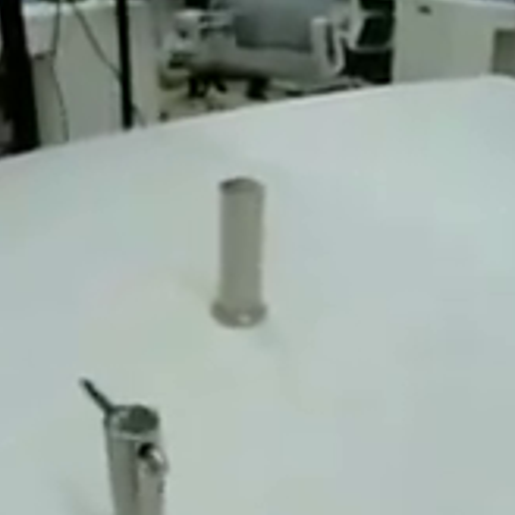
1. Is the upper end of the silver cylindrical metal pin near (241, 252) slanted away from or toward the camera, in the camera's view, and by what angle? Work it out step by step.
Ends: upper (242, 180); lower (239, 325)
Axis, lower to upper (right, down, forward): x=0.04, y=-0.91, z=-0.42
Result: toward the camera by 25 deg
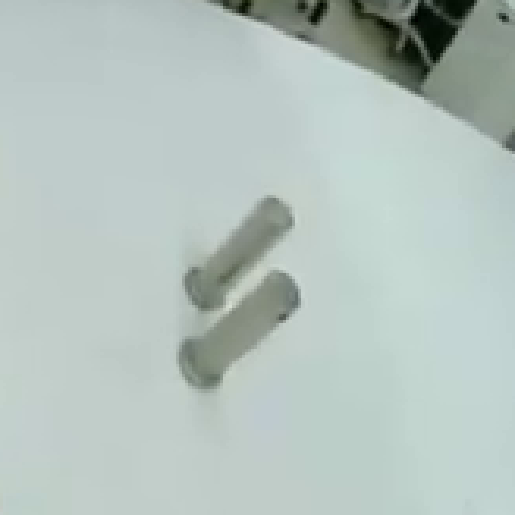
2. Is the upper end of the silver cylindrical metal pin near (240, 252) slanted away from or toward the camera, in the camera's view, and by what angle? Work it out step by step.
Ends: upper (286, 204); lower (193, 299)
Axis, lower to upper (right, down, forward): x=0.63, y=-0.57, z=-0.54
Result: toward the camera by 34 deg
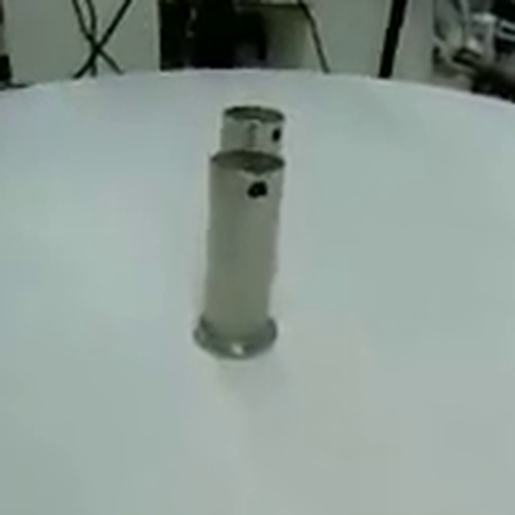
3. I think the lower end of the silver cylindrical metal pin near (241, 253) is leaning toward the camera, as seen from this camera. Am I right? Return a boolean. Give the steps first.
Ends: lower (232, 354); upper (249, 152)
Axis, upper to lower (right, down, forward): x=-0.09, y=0.86, z=0.50
Result: false
